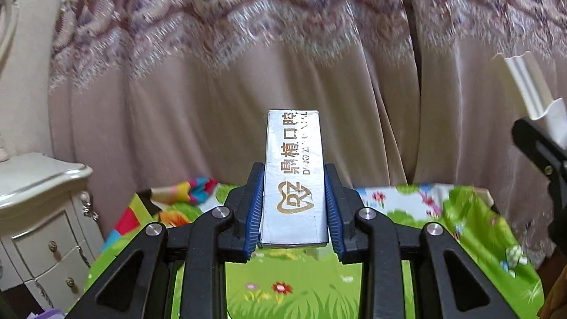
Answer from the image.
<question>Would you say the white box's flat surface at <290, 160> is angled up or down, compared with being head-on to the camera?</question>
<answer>Up.</answer>
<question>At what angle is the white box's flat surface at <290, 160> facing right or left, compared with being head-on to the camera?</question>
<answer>1 deg left.</answer>
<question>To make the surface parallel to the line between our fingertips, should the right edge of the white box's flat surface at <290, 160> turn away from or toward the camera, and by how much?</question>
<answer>Turn it 1 deg away from the camera.</answer>
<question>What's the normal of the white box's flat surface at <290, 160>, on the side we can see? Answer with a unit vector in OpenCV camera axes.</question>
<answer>x=-0.04, y=-0.48, z=-0.87</answer>
